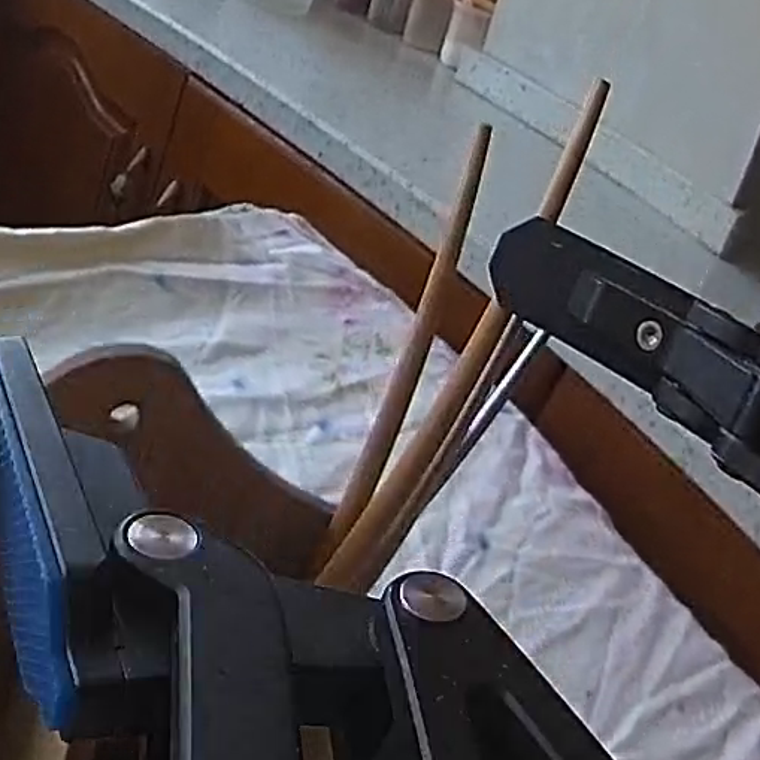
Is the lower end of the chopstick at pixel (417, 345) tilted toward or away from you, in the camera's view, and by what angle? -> 5 degrees away
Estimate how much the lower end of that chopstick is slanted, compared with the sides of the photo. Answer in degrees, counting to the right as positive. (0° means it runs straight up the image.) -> -20
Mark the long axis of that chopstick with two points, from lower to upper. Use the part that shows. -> (327, 557) and (484, 123)
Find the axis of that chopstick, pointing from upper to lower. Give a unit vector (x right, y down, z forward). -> x=-0.35, y=0.93, z=0.12
